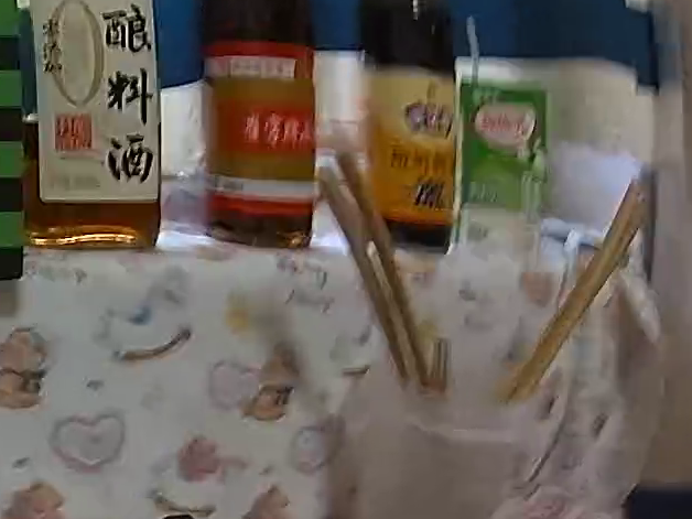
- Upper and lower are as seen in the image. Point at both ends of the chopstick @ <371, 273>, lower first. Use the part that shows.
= <410, 384> and <322, 165>
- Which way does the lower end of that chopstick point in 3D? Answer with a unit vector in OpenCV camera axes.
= x=0.36, y=0.75, z=0.55
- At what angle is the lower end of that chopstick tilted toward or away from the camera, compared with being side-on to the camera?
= Away by 37°.
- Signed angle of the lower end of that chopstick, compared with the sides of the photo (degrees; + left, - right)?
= -22
